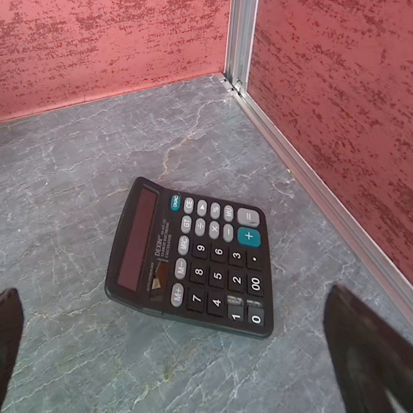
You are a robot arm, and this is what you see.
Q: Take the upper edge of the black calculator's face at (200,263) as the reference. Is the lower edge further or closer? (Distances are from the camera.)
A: closer
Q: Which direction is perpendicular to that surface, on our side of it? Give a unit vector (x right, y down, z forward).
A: (0.18, -0.55, -0.81)
